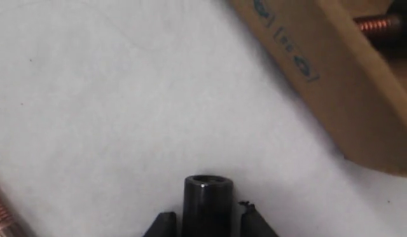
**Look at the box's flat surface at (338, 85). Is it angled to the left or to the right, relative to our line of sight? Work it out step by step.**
Normal (right, down, forward): [-0.81, 0.58, -0.11]
Result: to the left

